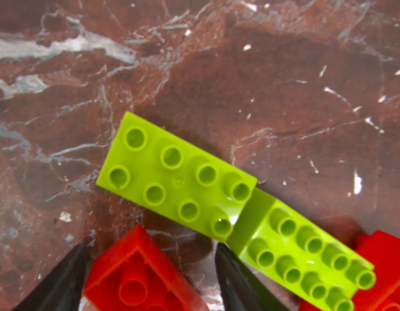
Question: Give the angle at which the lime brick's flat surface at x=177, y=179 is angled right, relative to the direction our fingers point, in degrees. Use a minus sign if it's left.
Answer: 3

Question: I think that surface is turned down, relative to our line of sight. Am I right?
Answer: yes

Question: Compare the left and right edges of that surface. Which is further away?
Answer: the right edge

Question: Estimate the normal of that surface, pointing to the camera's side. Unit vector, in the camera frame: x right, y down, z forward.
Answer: [0.33, 0.14, -0.93]

